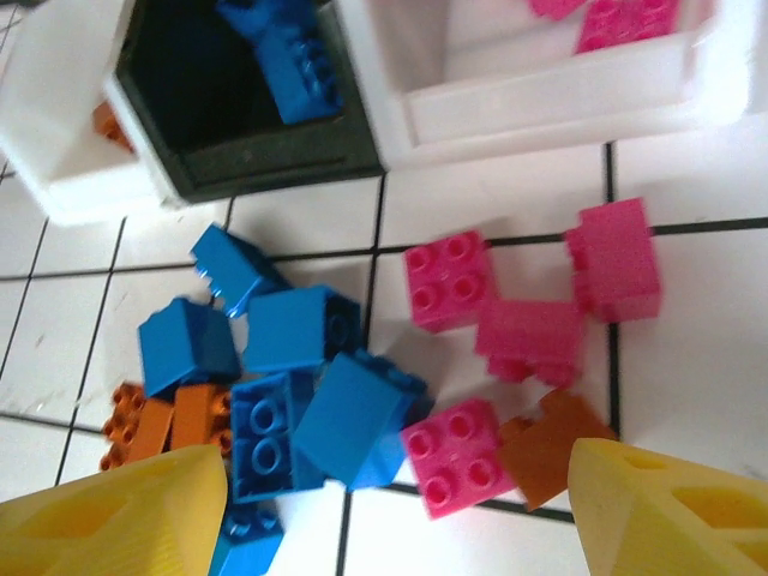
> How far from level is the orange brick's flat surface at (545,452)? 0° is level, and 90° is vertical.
3 degrees.
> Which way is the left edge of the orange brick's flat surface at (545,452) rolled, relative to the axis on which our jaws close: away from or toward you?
Away.
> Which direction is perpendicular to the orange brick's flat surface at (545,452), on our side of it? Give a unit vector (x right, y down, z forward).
x=-0.41, y=-0.26, z=-0.87
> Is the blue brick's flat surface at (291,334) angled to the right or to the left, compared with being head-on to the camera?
Left.
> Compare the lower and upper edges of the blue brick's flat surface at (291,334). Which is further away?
Upper.
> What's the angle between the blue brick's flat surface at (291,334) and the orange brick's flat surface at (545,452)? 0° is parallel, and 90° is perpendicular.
2 degrees.
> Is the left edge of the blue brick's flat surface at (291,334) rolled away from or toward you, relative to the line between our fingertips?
Away.
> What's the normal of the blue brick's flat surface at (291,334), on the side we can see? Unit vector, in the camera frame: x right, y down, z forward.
x=-0.44, y=-0.27, z=-0.85
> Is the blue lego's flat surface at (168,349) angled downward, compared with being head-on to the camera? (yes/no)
No.
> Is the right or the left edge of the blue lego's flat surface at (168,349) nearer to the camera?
Right.
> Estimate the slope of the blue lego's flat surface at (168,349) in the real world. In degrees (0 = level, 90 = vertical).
1 degree.
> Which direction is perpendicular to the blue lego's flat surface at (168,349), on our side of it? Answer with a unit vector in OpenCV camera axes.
x=-0.45, y=-0.28, z=-0.85
